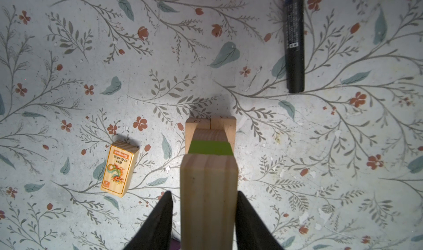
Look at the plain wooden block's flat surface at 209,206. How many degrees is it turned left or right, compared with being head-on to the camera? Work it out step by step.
Normal (right, down, forward): (0.02, 0.26, -0.97)
Result: 0°
